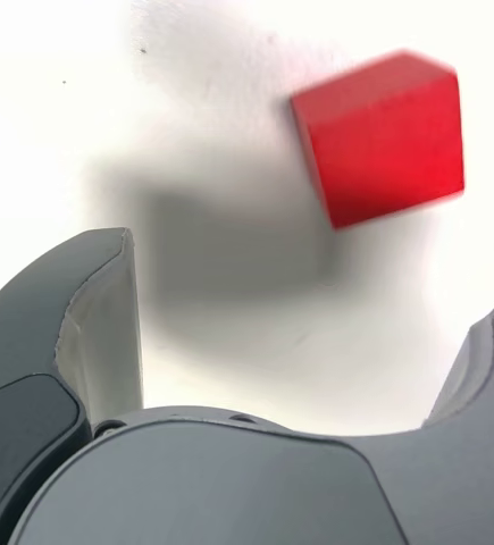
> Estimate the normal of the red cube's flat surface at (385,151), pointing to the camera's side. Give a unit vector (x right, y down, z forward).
[0.03, 0.56, -0.83]
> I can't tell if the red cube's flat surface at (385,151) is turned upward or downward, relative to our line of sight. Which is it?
down
